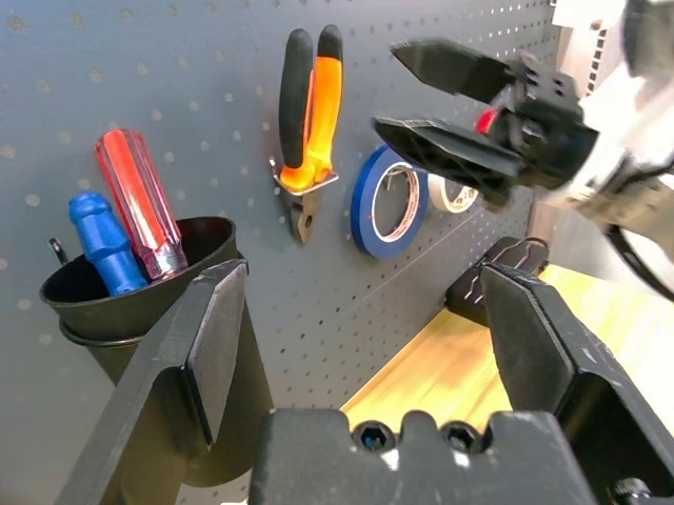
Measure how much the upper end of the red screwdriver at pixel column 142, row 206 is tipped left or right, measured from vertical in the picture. left by 22°
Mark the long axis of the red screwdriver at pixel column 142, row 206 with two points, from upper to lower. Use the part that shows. column 111, row 130 and column 172, row 277
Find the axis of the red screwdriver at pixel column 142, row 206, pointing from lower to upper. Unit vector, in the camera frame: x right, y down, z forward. x=-0.35, y=-0.93, z=-0.08
